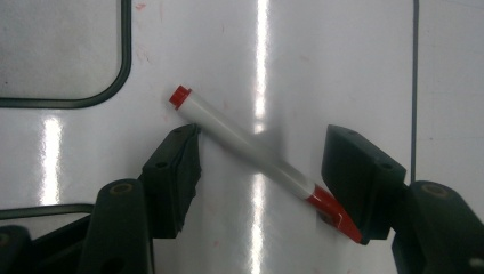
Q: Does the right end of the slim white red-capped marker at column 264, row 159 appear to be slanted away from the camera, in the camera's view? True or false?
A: True.
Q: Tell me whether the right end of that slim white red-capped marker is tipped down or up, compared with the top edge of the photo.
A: Down.
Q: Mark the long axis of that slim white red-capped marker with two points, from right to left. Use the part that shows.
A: column 365, row 234 and column 174, row 92
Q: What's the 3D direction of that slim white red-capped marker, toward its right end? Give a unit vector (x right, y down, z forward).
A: x=0.78, y=0.58, z=0.23
